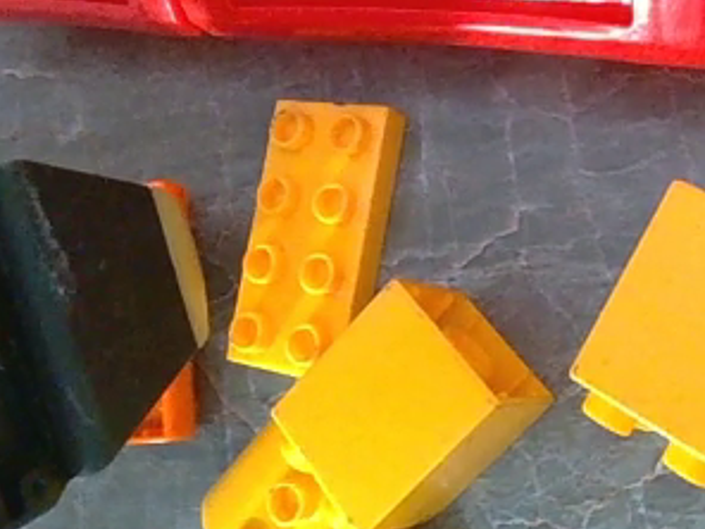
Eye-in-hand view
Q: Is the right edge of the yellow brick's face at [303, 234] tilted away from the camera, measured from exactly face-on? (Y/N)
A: N
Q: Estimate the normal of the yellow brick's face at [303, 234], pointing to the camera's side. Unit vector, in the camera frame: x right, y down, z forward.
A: (-0.49, -0.12, -0.86)
